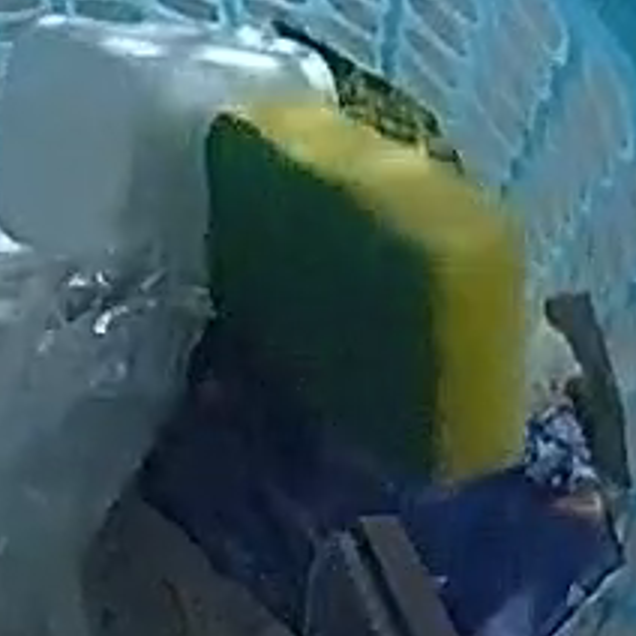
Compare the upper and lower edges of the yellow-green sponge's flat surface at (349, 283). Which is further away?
The lower edge.
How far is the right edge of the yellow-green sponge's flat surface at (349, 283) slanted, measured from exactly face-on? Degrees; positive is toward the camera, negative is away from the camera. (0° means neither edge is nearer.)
64
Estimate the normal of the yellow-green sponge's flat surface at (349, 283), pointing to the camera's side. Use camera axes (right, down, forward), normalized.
x=-0.89, y=0.18, z=-0.41
